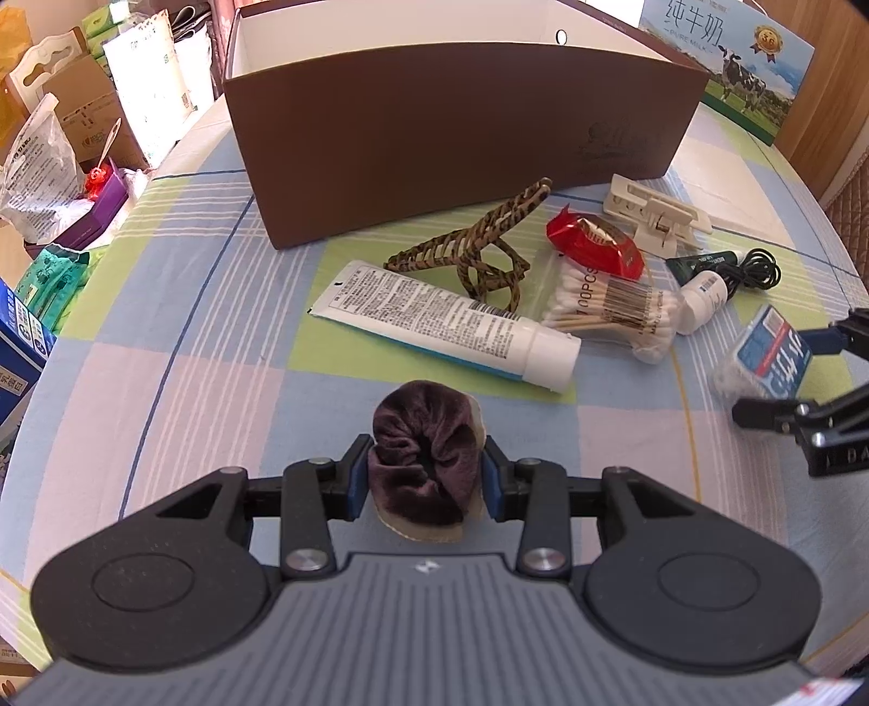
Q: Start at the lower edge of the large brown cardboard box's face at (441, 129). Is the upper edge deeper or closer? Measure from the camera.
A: Closer
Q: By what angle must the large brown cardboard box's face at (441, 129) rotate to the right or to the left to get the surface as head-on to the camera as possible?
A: Turn it left by 19°
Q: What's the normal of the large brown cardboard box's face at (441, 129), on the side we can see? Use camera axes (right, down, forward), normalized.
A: (0.27, 0.85, -0.45)
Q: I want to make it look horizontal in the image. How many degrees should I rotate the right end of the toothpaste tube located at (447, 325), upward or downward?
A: Turn it up by 20°
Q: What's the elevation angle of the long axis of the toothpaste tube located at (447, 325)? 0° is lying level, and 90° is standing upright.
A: 9°
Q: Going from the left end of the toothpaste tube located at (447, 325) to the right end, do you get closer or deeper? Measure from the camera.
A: Closer
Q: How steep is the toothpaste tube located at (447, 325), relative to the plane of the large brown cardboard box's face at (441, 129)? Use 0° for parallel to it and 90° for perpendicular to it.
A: 43°
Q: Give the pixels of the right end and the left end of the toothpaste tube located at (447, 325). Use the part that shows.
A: (574, 372) and (319, 279)
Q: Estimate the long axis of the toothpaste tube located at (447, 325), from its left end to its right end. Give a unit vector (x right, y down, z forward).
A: (0.87, 0.35, -0.35)
